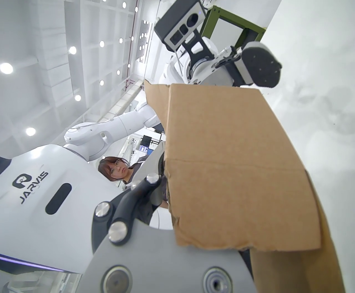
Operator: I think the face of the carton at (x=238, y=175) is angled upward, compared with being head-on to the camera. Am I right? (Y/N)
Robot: Y
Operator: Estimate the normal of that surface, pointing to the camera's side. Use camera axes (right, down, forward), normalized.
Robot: x=0.02, y=-0.54, z=-0.84
